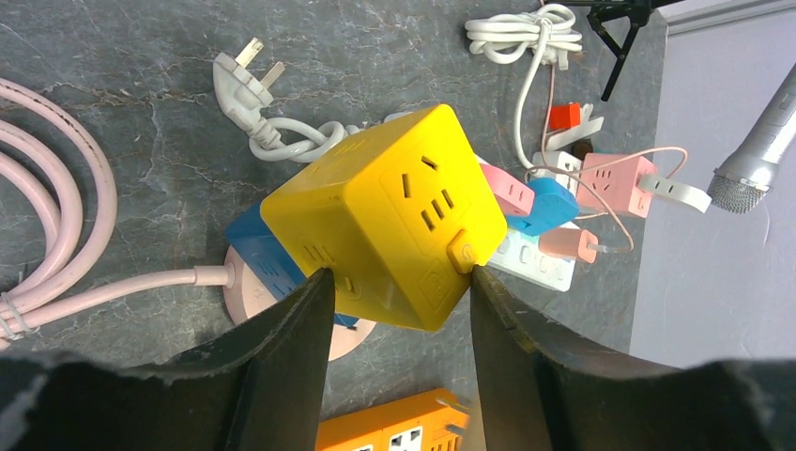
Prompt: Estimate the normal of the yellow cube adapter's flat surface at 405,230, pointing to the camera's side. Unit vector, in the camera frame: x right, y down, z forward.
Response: [0.61, -0.01, -0.79]

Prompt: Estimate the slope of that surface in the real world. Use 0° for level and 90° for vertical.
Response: 7°.

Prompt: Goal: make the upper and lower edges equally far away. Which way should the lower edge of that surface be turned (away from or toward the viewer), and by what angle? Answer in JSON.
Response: {"turn": "none", "degrees": 0}

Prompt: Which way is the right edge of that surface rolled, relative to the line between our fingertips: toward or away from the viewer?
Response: Away.

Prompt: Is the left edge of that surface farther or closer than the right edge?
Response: Closer.

